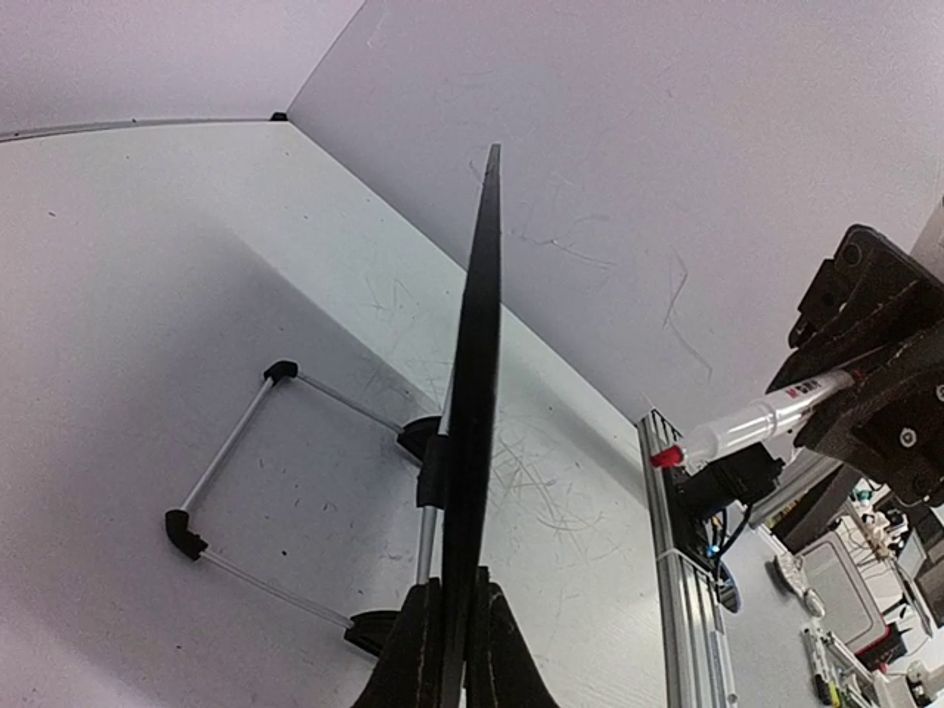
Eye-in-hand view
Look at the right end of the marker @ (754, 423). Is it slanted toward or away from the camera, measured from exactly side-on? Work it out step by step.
Ends: right (853, 372); left (653, 467)
Axis, left to right (right, down, forward): [0.93, -0.19, 0.32]
Result: Away from the camera

